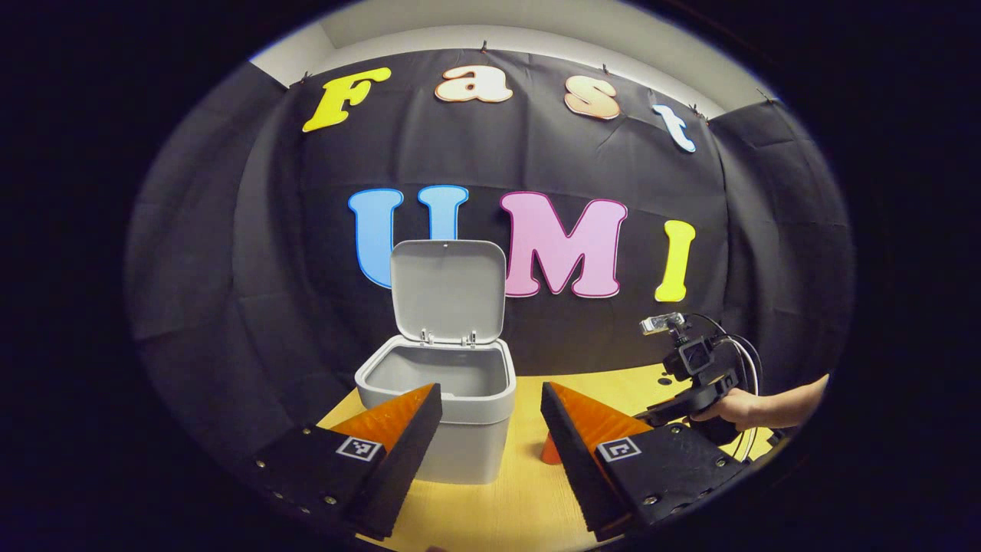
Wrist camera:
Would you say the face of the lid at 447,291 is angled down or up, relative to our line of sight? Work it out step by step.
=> Normal (right, down, forward): [0.11, 0.19, -0.98]
Result: down
